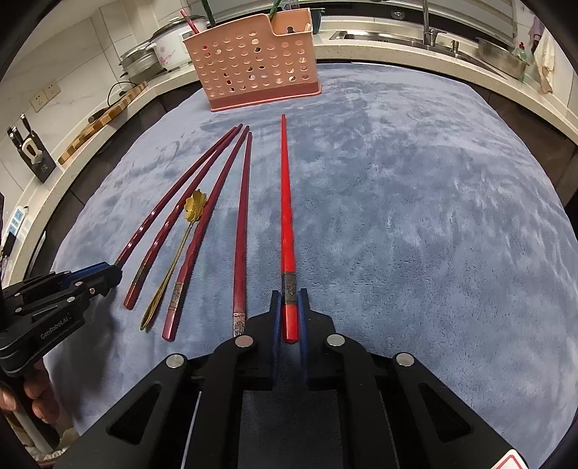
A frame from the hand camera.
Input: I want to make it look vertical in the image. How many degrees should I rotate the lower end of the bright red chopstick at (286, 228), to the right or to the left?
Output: Turn it left by 2 deg
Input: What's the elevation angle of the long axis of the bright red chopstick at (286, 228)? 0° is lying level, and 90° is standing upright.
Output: 1 deg
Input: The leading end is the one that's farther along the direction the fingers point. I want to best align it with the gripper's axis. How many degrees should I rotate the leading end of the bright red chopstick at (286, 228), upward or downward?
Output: Turn it down by 41 deg
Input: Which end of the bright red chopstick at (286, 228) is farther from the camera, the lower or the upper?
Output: Upper
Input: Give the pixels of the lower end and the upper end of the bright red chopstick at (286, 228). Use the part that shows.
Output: (291, 343) and (283, 114)
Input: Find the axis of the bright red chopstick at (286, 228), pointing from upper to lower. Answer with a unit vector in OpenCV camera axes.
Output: x=0.03, y=0.81, z=-0.59
